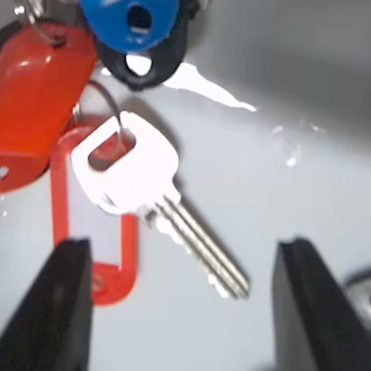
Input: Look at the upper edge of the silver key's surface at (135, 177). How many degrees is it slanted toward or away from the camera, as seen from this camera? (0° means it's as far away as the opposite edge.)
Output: 34 deg toward the camera
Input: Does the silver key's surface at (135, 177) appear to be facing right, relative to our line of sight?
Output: No
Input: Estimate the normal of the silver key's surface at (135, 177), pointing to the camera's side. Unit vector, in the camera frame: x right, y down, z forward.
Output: x=-0.14, y=0.56, z=-0.82
